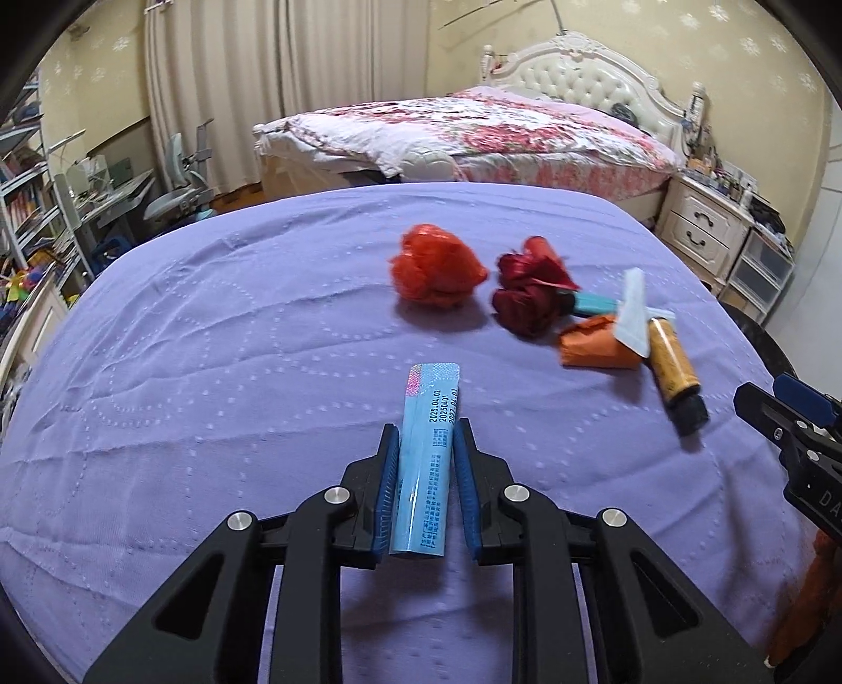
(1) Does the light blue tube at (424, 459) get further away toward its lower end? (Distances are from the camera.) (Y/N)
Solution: N
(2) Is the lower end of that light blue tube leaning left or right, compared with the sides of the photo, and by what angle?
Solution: 5° left.
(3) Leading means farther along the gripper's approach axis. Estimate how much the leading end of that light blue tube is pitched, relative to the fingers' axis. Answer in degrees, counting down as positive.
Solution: -27
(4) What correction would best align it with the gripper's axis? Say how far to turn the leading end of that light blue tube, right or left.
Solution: Turn it 5° left.
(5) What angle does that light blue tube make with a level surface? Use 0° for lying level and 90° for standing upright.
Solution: 6°.
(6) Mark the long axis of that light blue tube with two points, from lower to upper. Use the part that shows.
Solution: (416, 556) and (432, 361)
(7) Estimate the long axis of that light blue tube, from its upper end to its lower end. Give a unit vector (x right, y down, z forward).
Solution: [-0.08, 0.65, -0.76]
